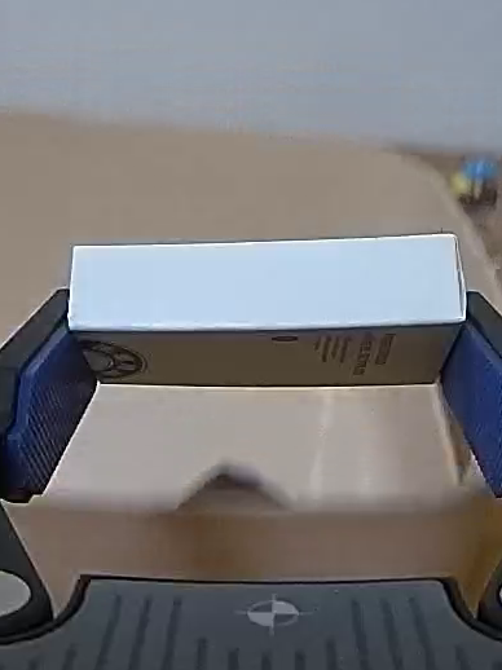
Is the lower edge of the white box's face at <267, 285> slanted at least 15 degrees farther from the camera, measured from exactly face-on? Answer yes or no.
no

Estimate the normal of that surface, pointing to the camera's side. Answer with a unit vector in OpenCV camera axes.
[-0.02, -0.44, -0.90]

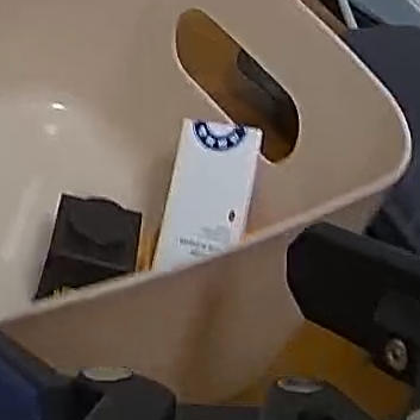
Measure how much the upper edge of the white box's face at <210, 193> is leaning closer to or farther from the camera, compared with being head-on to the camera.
12 degrees farther

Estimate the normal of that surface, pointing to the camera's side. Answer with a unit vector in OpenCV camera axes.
[-0.05, -0.20, -0.98]

